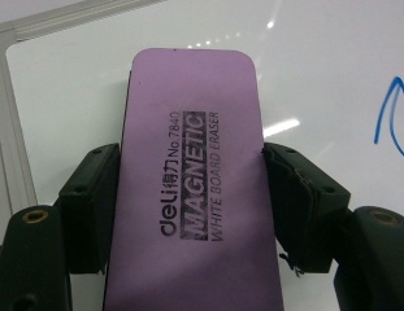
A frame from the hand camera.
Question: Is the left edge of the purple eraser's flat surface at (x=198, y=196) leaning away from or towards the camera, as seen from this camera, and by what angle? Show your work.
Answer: Normal (right, down, forward): (0.11, -0.36, -0.93)
Result: 6° towards

